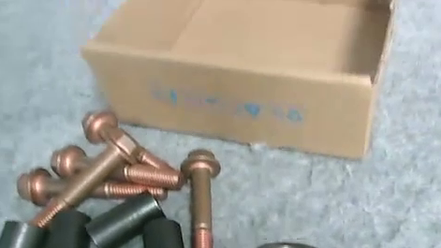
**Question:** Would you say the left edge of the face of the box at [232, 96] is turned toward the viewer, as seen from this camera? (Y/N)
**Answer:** N

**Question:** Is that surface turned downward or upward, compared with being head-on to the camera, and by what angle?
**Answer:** 44 degrees down

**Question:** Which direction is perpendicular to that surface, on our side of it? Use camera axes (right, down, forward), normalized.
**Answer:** [-0.36, 0.69, -0.63]

